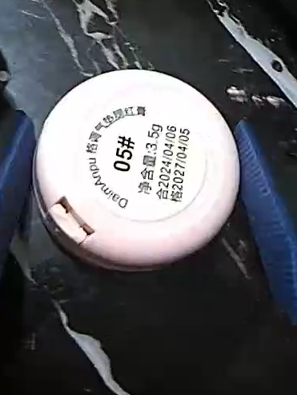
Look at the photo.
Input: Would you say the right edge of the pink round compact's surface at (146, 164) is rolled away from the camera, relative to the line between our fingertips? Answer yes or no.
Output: yes
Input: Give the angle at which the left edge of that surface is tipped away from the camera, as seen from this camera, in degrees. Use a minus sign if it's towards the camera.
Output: -13
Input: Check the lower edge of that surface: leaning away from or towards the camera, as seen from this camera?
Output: towards the camera
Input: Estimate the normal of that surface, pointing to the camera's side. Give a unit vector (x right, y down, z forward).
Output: (0.22, -0.21, -0.95)
